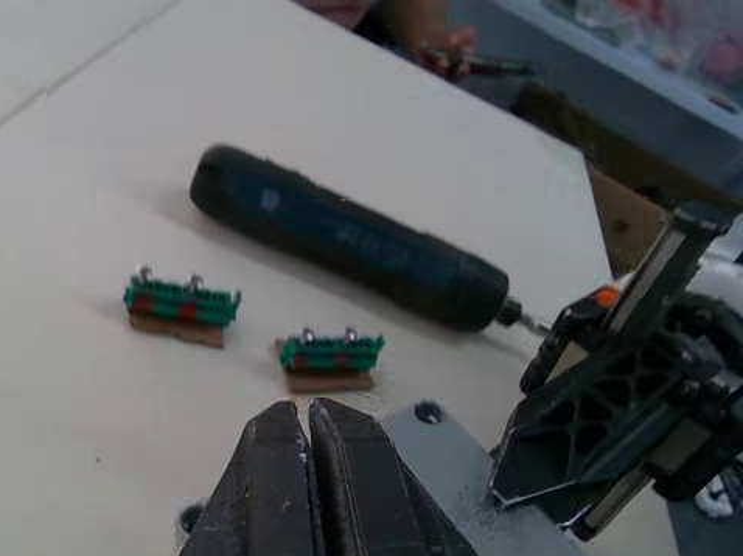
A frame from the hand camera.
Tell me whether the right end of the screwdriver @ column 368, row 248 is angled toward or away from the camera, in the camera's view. Away
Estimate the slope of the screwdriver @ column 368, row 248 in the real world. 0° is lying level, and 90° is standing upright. 1°
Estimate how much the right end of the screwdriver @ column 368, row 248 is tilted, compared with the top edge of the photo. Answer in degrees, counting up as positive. -24
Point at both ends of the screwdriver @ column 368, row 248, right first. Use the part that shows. column 549, row 330 and column 196, row 171
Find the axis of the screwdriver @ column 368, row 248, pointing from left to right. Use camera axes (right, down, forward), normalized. x=0.88, y=0.40, z=0.26
